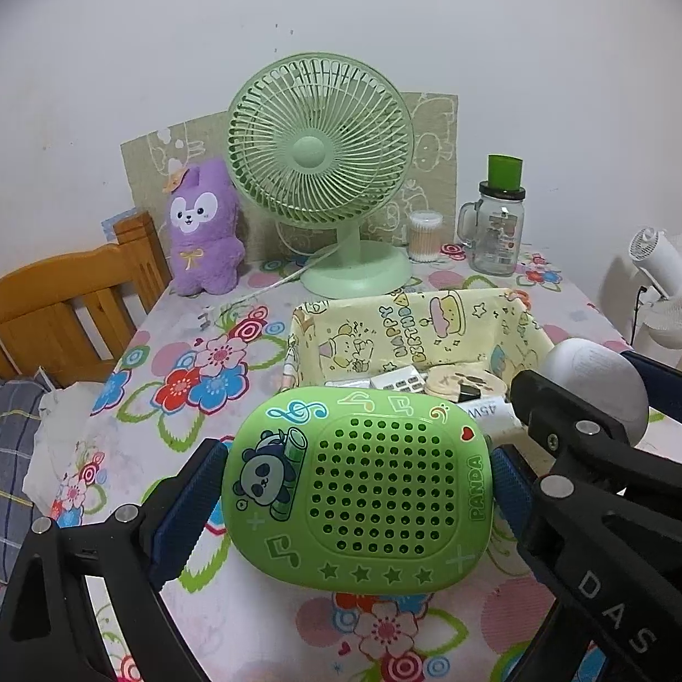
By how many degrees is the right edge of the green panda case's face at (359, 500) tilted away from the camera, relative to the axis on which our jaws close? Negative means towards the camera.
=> 0
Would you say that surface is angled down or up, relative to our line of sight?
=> Up
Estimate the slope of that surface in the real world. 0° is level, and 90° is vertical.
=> 12 deg
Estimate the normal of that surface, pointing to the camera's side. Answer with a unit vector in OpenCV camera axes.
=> [-0.02, -0.64, -0.77]
